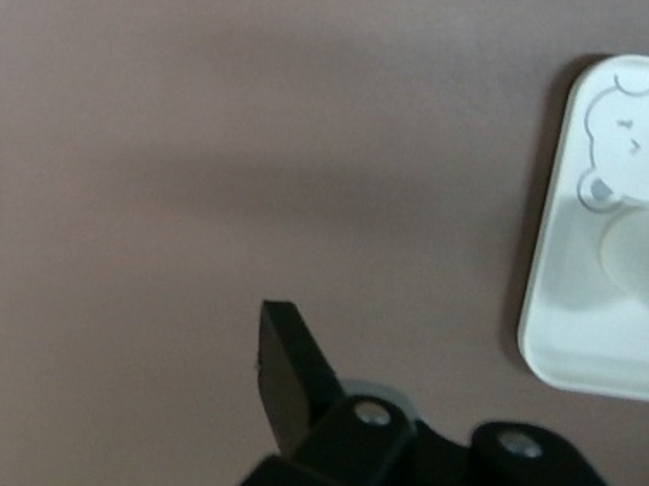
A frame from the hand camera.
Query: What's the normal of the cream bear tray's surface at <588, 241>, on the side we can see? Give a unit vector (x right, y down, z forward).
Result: [0.29, 0.31, -0.91]
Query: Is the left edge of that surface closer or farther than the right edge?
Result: Closer.
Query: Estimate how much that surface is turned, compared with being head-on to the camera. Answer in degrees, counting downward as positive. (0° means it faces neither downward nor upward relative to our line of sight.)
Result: 19
